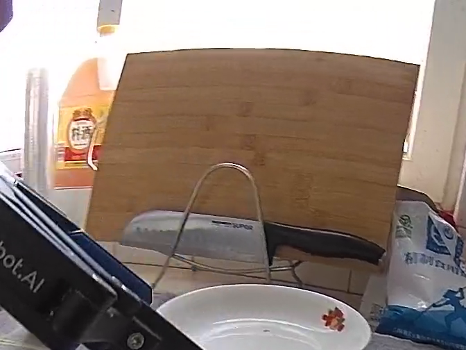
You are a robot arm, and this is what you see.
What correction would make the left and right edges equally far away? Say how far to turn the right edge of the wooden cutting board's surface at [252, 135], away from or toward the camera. turn it away from the camera by 16 degrees
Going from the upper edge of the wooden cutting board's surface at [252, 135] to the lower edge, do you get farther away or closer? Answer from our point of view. closer
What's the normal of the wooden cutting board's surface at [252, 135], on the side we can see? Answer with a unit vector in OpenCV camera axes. x=-0.30, y=-0.24, z=-0.92
